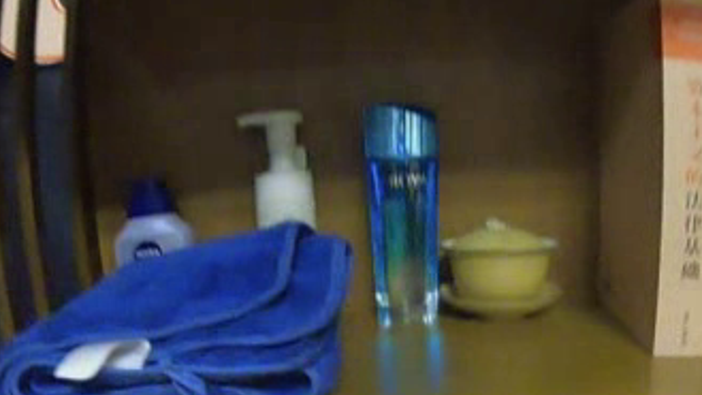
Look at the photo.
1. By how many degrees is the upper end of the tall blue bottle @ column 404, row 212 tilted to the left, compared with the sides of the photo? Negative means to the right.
2
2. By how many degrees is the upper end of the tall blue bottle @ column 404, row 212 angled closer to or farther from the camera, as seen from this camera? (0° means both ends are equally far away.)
11 degrees closer
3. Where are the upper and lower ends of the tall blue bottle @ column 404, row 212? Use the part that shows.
column 401, row 103 and column 408, row 322
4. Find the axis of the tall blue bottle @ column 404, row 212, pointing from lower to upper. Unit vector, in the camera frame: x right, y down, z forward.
(-0.06, -0.99, -0.15)
